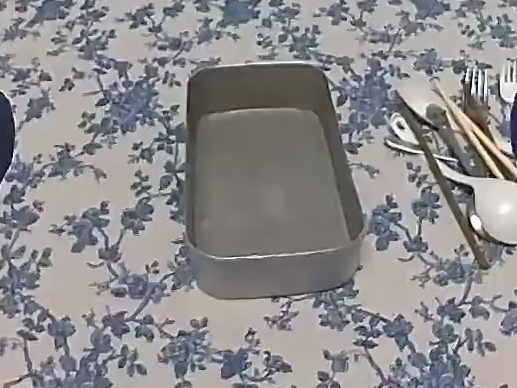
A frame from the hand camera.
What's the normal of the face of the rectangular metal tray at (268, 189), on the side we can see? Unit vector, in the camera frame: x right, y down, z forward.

x=-0.01, y=-0.64, z=-0.77

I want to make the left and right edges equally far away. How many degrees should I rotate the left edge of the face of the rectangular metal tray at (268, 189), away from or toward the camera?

0°

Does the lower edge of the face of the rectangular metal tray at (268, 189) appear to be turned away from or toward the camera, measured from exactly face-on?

toward

